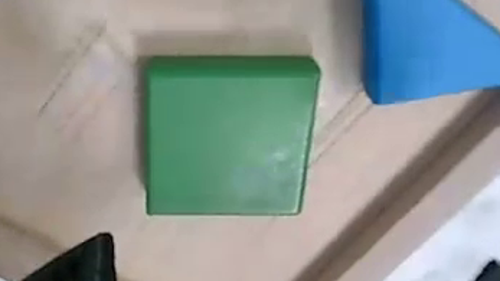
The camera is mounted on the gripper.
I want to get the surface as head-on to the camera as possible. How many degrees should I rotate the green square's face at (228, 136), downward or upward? turn it 29 degrees up
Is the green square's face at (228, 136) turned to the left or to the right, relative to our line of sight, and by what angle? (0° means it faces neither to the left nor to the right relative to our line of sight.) 4 degrees right
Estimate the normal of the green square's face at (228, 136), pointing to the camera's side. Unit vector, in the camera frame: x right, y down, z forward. x=0.09, y=0.49, z=-0.87
